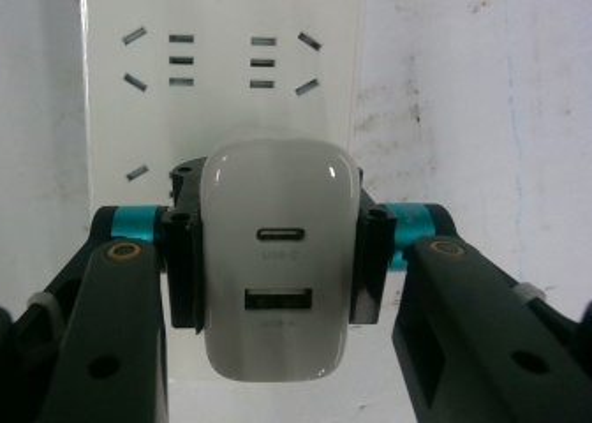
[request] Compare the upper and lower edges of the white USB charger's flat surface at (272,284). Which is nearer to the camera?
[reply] the upper edge
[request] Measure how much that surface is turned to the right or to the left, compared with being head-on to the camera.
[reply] 4 deg to the right
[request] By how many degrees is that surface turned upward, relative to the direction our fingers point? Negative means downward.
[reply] 4
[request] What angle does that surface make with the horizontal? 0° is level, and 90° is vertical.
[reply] 5 deg
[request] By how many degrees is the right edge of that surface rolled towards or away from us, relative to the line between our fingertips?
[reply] 3 deg towards us
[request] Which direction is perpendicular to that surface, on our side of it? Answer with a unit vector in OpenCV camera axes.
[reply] (0.12, 0.25, -0.96)
